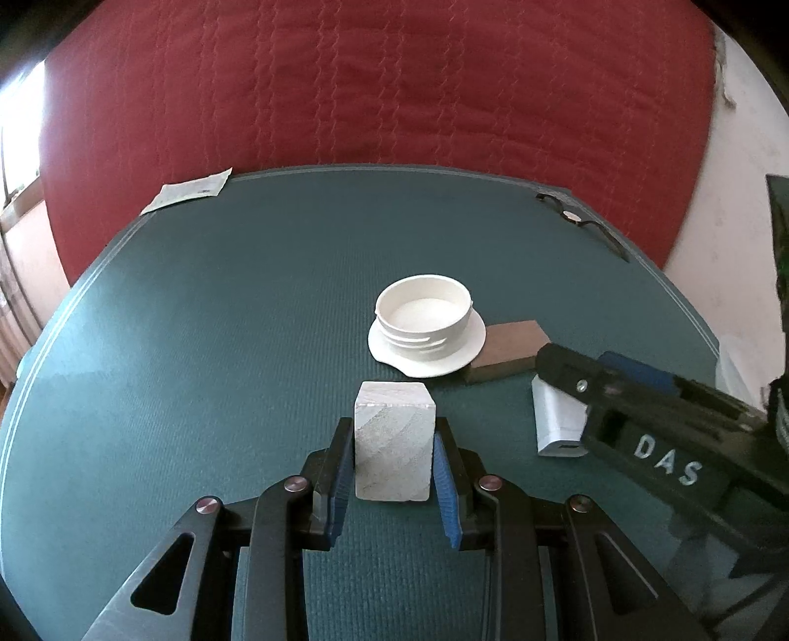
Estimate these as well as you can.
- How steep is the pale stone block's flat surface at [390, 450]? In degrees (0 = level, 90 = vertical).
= 46°
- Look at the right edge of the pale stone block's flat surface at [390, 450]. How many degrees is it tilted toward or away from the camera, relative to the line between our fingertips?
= 3° away from the camera
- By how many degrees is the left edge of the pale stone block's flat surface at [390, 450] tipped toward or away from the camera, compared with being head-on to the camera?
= 2° toward the camera
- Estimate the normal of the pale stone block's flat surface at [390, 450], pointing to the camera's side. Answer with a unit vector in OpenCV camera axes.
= x=0.05, y=-0.01, z=-1.00
